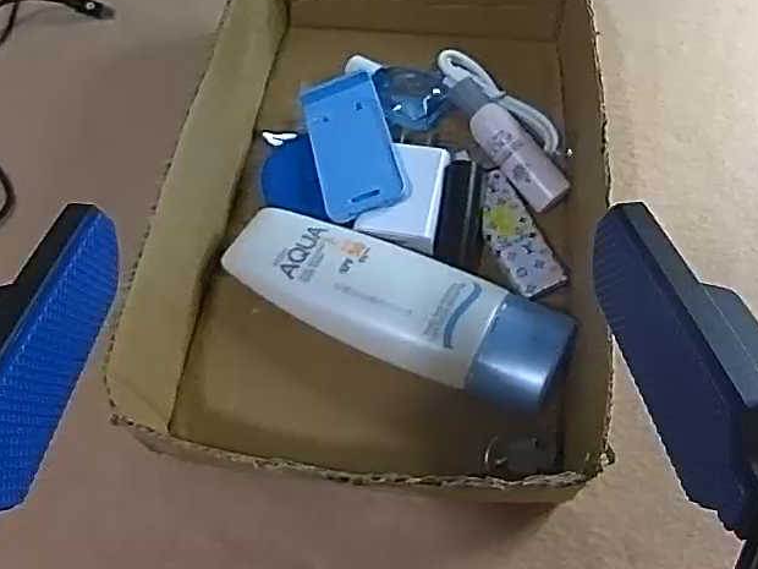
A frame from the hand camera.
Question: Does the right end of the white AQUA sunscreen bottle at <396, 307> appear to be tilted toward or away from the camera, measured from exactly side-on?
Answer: Toward.

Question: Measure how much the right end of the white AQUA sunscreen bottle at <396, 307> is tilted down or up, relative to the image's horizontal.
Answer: Down by 24 degrees.

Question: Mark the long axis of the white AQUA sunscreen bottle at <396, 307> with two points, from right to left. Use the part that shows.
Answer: <559, 375> and <236, 229>

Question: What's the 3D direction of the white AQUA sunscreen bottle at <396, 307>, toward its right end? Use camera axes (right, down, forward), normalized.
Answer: (0.86, 0.40, -0.32)

